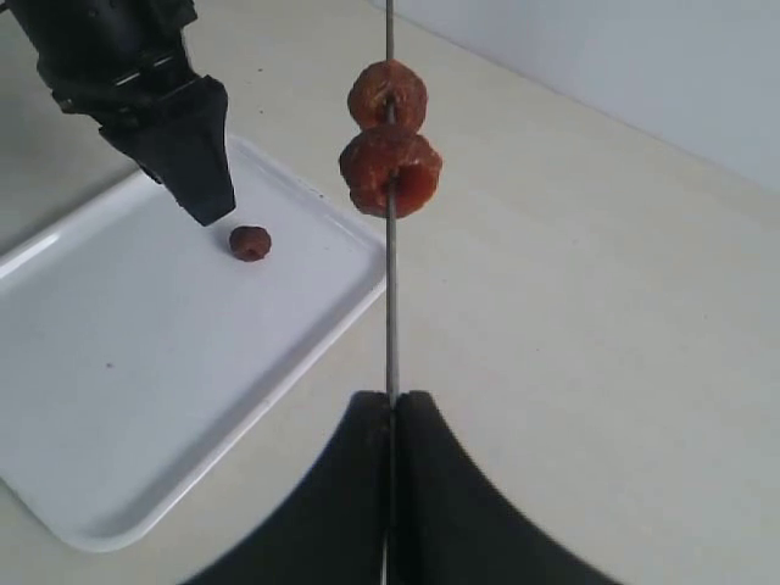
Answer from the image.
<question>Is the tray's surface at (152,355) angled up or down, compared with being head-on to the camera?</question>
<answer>Up</answer>
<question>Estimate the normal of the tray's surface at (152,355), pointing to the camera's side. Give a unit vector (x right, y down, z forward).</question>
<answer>[0.14, -0.53, -0.83]</answer>
